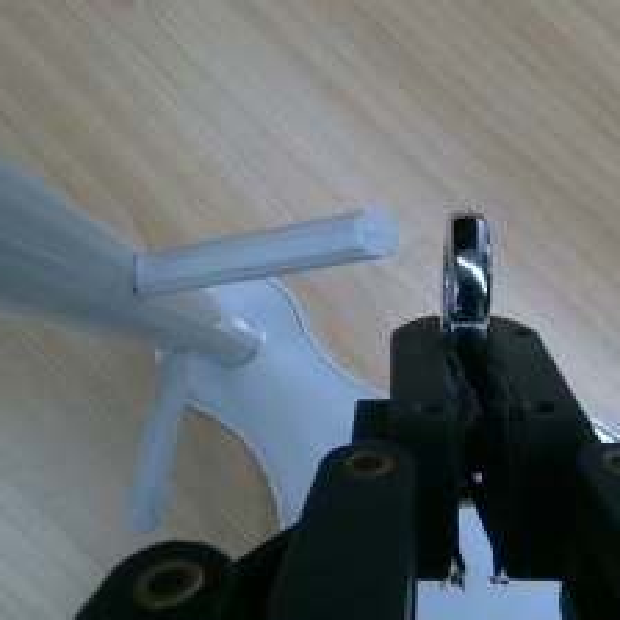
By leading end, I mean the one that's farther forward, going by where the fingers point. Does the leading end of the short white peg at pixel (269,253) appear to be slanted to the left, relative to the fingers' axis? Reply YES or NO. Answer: YES
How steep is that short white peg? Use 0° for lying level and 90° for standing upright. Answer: 32°.
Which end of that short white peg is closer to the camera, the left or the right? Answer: The right end.
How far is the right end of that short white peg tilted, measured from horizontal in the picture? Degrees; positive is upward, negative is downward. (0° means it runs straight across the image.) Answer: 10
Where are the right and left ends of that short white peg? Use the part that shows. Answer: (397,231) and (131,278)
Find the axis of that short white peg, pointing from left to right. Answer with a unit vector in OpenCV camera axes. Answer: (0.79, -0.09, -0.61)
